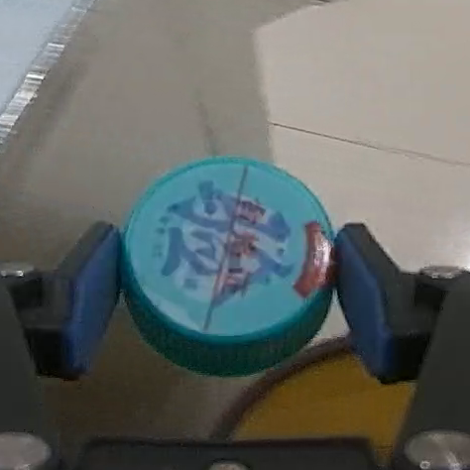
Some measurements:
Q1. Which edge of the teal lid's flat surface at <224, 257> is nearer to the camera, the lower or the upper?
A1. The lower edge

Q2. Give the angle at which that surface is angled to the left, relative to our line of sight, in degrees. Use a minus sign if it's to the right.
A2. 1

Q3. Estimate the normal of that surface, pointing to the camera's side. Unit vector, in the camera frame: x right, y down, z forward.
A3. [-0.01, -0.44, -0.90]

